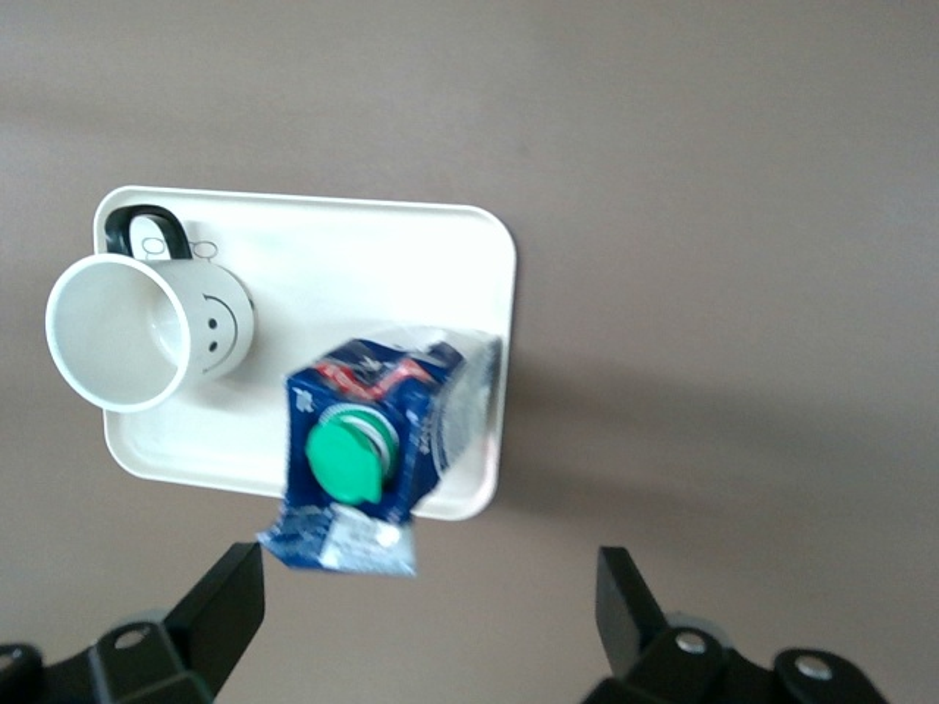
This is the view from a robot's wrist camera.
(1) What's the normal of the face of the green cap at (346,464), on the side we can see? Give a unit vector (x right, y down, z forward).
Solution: [-0.28, 0.23, -0.93]
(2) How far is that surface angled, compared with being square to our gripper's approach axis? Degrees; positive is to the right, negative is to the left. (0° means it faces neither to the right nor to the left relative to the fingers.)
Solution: -17
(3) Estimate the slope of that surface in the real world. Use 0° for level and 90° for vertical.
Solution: 9°
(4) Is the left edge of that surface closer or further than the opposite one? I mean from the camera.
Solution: further
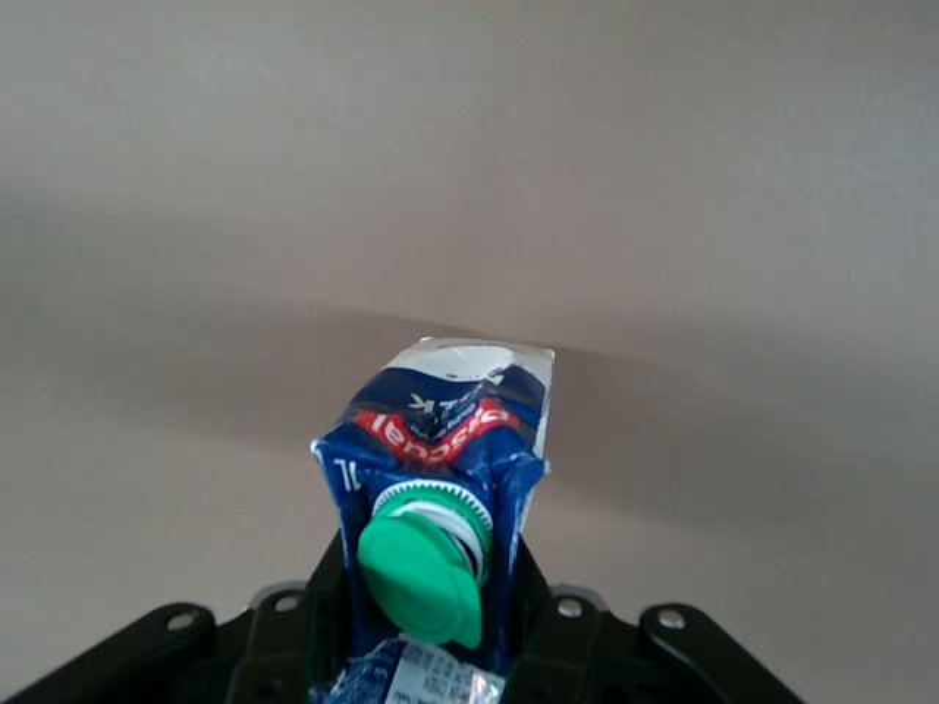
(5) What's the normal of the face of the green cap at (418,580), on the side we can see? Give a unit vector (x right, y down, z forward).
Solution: [-0.43, 0.14, -0.89]
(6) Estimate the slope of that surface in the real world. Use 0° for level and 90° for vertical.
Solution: 22°
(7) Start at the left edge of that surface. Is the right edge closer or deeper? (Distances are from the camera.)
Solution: closer
